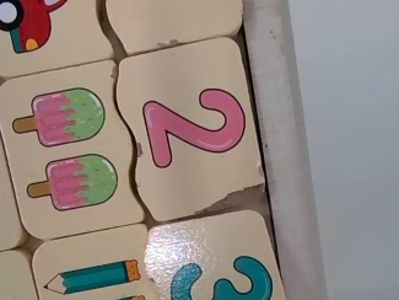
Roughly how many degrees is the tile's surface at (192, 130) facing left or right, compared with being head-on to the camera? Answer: 3 deg right
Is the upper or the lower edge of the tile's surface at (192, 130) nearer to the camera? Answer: The lower edge
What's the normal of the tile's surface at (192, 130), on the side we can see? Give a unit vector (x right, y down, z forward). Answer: [0.07, -0.11, -0.99]
